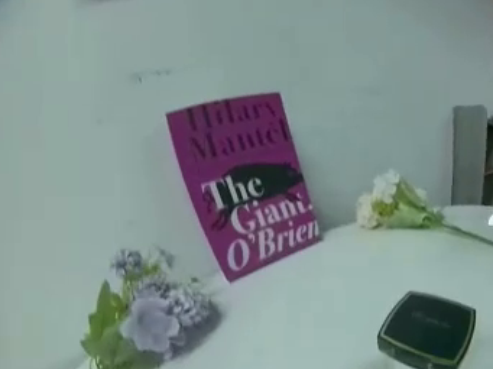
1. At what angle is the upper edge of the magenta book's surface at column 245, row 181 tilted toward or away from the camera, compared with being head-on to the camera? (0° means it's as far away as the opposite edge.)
11° away from the camera.
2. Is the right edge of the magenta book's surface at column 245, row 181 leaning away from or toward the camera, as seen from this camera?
Away from the camera.
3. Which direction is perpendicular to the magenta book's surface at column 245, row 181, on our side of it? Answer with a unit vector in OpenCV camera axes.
[0.15, -0.18, -0.97]
